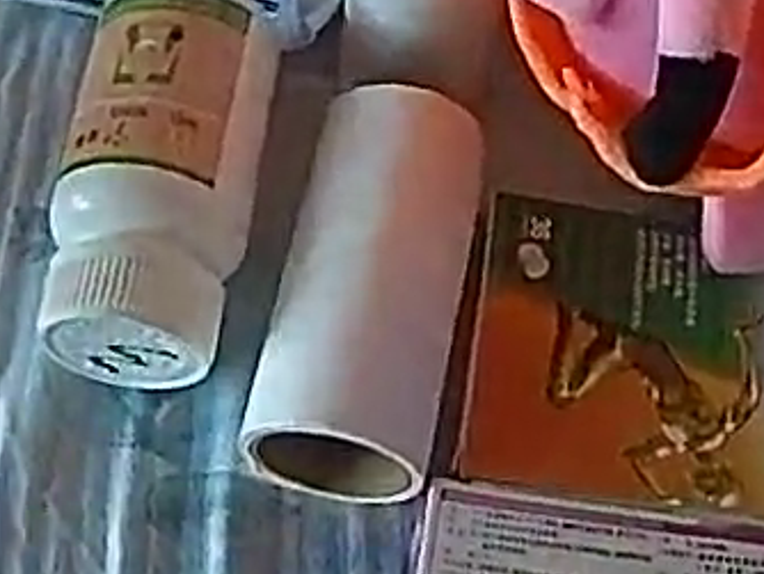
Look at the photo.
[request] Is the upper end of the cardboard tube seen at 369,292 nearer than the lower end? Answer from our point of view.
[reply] No.
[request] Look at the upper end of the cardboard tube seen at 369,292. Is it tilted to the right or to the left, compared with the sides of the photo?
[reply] To the right.
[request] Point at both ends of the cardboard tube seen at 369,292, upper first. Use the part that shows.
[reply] 415,87 and 323,497
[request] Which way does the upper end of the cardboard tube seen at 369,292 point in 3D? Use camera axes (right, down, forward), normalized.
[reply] x=0.19, y=-0.88, z=0.42
